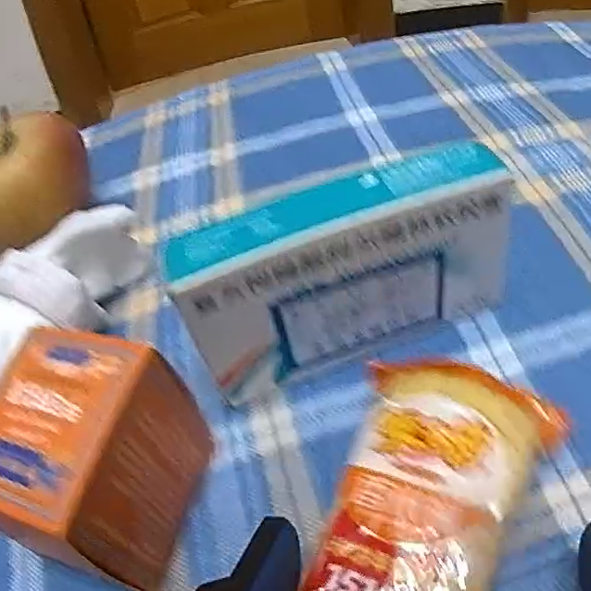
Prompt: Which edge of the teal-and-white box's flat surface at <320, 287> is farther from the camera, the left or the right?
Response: right

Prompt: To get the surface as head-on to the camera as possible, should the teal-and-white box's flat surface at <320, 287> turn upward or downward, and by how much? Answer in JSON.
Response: {"turn": "up", "degrees": 40}

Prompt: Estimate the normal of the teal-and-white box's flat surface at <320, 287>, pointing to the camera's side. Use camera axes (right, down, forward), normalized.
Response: (0.26, 0.63, -0.73)

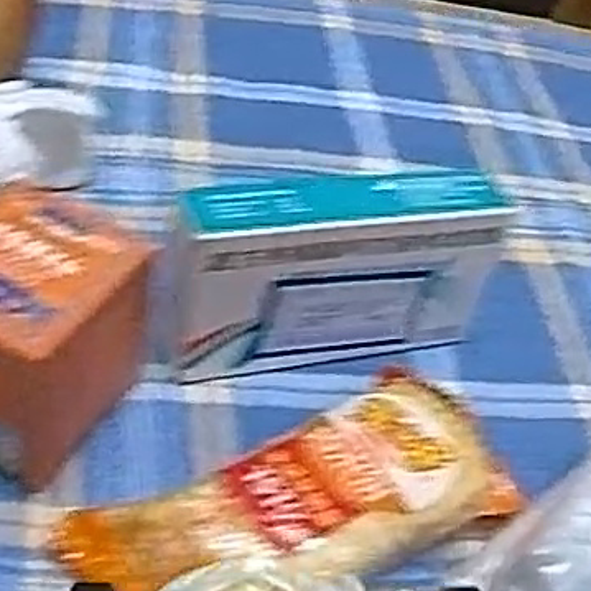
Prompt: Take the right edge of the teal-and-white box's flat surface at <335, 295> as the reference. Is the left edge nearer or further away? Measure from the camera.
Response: nearer

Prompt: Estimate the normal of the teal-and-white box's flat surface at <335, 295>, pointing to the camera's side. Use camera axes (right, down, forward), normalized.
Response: (0.35, 0.65, -0.68)

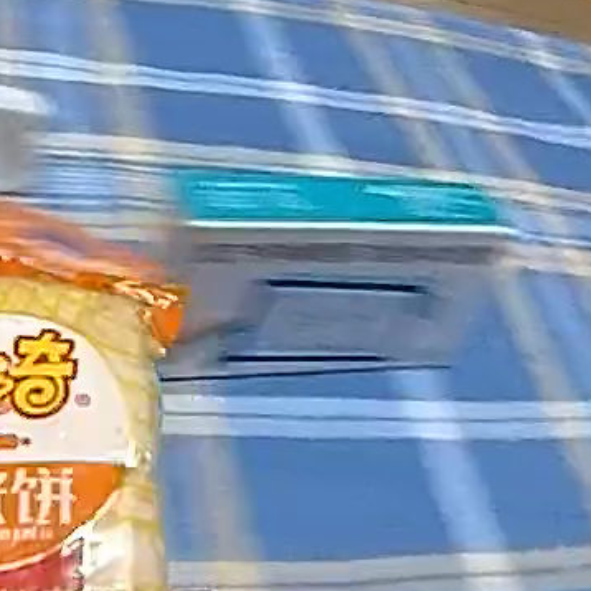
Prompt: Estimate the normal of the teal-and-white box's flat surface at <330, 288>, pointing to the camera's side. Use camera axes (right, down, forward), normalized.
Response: (0.34, 0.67, -0.66)

